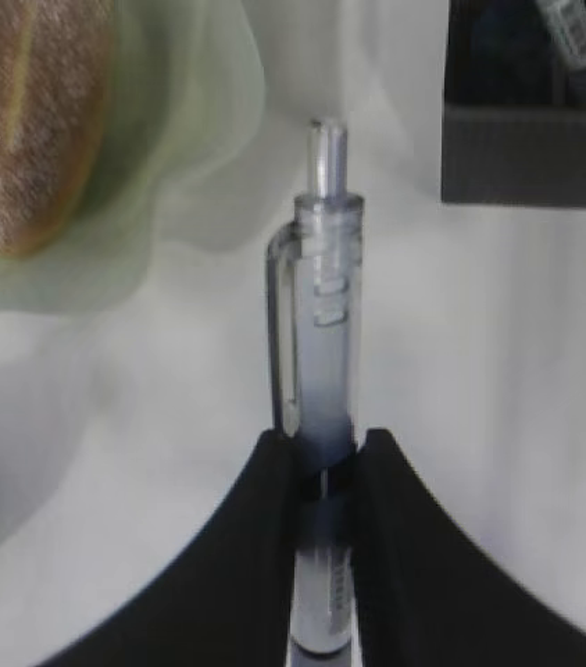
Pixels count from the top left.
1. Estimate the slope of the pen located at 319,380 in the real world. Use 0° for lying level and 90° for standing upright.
19°
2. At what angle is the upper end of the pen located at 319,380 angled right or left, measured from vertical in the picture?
left by 2°
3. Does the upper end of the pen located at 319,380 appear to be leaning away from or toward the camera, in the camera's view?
toward
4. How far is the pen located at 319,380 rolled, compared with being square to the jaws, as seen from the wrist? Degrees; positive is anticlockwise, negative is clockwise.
1
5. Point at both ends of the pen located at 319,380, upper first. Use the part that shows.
312,121 and 326,665
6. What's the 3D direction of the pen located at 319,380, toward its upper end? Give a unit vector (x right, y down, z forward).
[-0.04, -0.94, -0.34]
